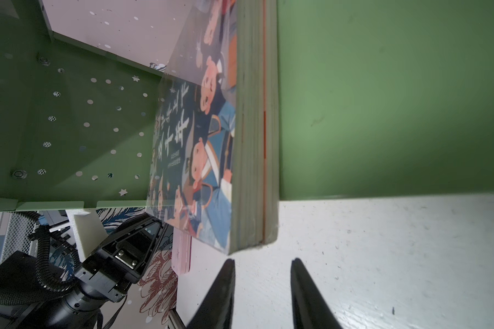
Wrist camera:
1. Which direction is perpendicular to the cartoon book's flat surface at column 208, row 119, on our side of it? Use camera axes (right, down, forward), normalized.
x=-0.83, y=-0.10, z=-0.54
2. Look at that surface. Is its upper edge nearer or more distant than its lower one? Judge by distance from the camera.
more distant
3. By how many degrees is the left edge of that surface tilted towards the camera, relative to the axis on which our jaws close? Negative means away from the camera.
-52
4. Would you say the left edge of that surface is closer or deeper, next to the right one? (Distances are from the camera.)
deeper
